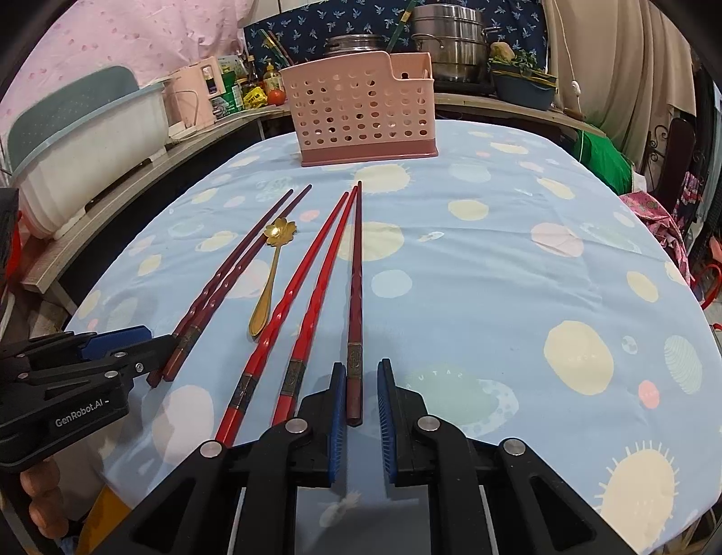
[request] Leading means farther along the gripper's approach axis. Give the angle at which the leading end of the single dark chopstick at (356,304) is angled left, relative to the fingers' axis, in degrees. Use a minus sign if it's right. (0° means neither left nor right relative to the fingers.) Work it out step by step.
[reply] Ends: upper (359,182); lower (353,426)
Axis, lower to upper (right, down, forward): [0.01, -0.67, 0.74]
Fingers: [0.00, -0.17, 0.99]
Result: 0
